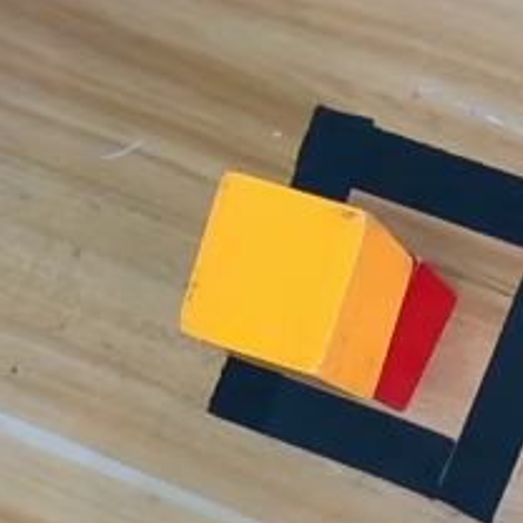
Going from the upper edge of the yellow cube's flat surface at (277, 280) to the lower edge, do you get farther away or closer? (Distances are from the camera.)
Closer
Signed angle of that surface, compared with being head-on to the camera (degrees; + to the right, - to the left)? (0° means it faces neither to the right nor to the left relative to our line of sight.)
-27
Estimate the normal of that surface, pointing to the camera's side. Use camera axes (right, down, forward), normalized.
[-0.45, -0.23, -0.86]
